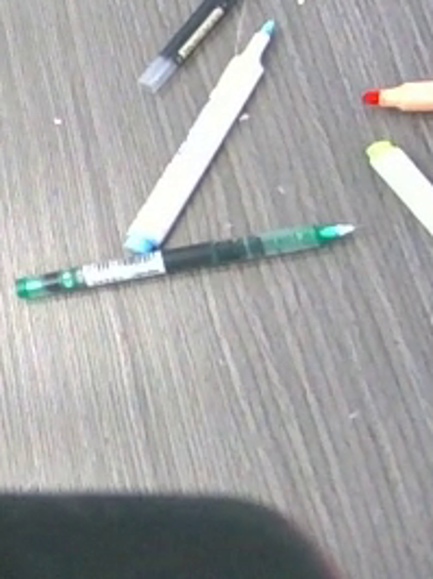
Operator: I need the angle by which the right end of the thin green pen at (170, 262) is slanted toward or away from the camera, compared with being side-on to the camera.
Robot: 4° toward
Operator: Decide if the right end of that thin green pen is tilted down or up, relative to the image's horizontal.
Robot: Up
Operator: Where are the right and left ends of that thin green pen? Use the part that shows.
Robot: (354, 229) and (16, 290)
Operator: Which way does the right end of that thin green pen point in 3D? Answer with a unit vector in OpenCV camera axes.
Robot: x=0.98, y=-0.21, z=-0.05
